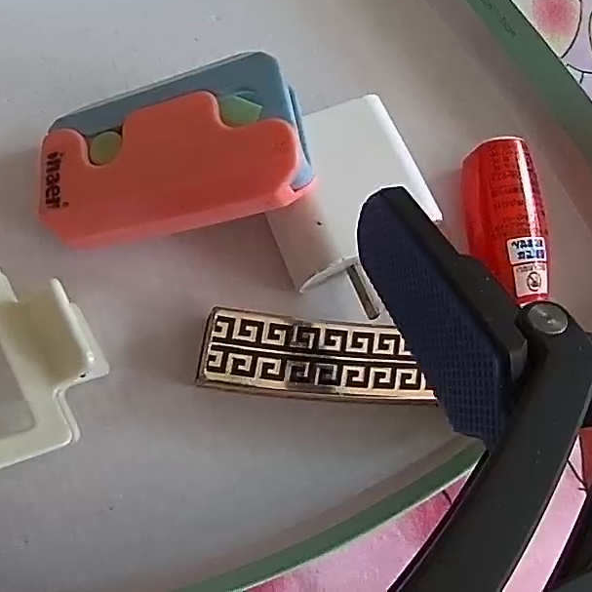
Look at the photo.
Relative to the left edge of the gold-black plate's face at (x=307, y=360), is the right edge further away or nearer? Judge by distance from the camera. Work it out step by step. Normal (right, down, forward): [0.21, -0.17, -0.96]
Result: Further away
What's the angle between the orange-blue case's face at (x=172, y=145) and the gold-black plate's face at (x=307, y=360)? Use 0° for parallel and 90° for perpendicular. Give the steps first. Normal (right, down, forward): [-0.20, -0.19, -0.96]
Other normal: [0.21, -0.17, -0.96]
Result: 24°
